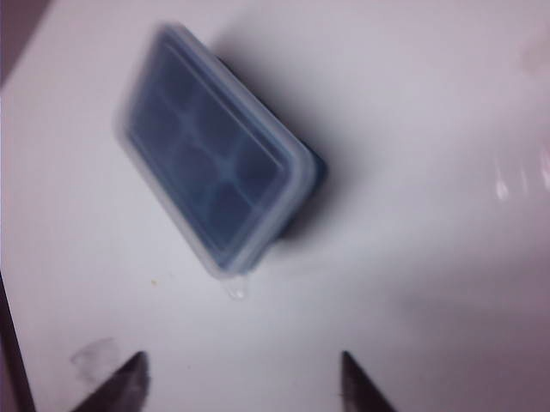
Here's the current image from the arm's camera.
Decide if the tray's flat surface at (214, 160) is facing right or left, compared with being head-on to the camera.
left
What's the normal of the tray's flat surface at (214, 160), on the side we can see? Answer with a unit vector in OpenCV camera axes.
[-0.67, 0.10, -0.74]
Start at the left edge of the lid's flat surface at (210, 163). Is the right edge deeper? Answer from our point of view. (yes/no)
no
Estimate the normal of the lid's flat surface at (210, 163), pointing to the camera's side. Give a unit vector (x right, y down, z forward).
[-0.67, 0.10, -0.74]
